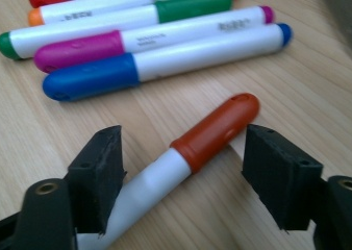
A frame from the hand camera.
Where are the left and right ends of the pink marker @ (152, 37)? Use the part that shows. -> (34, 61) and (273, 12)
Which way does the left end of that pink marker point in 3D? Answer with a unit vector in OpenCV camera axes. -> x=-0.95, y=0.25, z=-0.17
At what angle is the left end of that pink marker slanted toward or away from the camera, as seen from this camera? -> 11° toward
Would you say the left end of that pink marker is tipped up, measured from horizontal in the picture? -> No
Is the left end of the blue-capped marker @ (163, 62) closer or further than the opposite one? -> Closer
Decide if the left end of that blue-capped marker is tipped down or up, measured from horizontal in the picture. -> Down
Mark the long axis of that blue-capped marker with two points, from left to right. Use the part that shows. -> (43, 89) and (291, 35)
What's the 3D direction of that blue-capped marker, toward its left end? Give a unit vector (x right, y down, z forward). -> x=-0.95, y=0.25, z=-0.19
